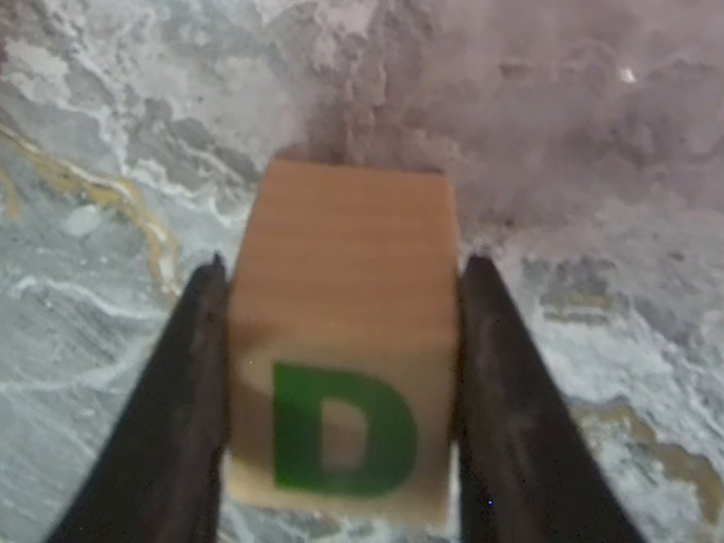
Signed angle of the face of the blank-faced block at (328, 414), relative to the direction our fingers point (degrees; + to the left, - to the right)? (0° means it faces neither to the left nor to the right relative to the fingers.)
4
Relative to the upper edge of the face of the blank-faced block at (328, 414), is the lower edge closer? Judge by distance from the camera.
No
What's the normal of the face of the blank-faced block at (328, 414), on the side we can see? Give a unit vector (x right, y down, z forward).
(-0.04, 0.62, -0.79)
